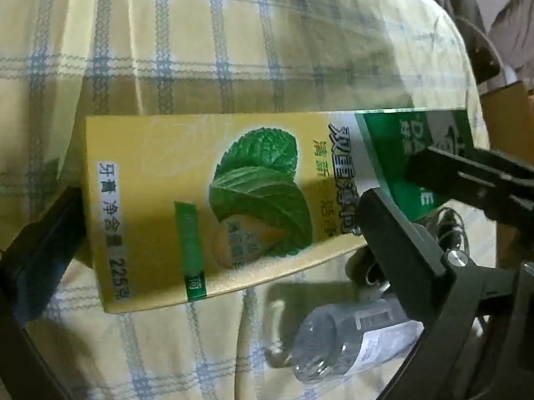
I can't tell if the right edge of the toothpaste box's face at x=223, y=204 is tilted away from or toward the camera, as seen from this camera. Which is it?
away
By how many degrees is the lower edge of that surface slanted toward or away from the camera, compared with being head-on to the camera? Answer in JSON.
{"direction": "none", "degrees": 0}
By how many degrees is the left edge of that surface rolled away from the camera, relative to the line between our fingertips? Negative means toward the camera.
-22
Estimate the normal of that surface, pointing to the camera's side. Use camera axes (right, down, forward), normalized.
x=0.51, y=-0.02, z=-0.86
